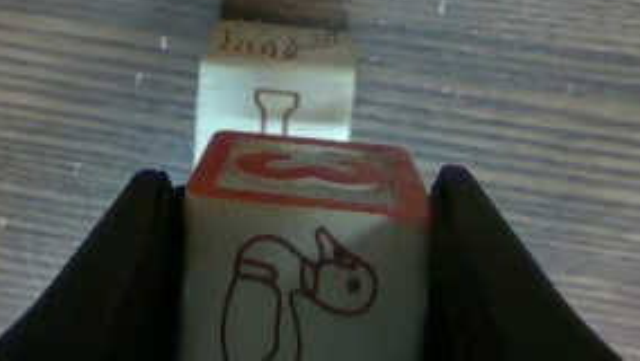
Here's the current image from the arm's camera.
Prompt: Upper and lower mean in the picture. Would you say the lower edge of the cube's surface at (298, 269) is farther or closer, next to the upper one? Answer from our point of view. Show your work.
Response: Normal (right, down, forward): [0.04, 0.21, -0.98]
Result: Farther.

